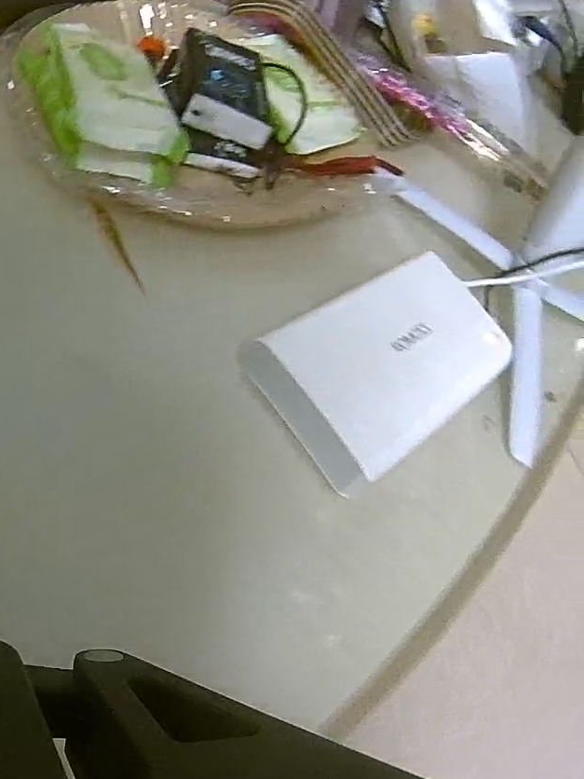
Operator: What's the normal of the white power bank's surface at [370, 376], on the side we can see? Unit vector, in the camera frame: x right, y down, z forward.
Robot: [0.41, -0.56, -0.72]
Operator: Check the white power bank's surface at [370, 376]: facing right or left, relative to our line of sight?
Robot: right
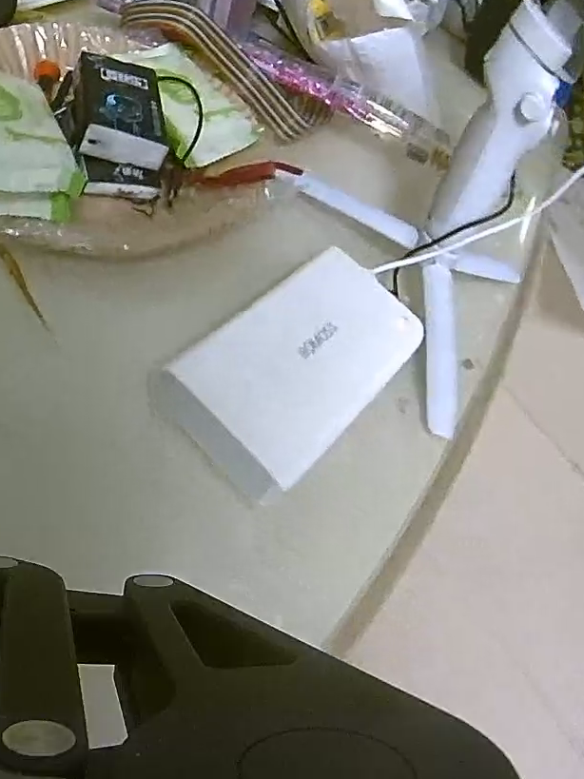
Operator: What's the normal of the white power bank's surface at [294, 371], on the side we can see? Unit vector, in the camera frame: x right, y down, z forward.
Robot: [0.42, -0.58, -0.70]
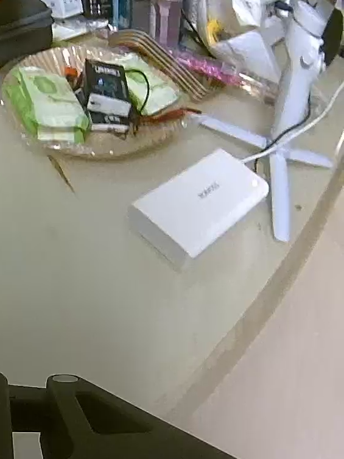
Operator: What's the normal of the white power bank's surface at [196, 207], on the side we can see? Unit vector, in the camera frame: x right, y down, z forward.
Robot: [0.27, -0.69, -0.67]
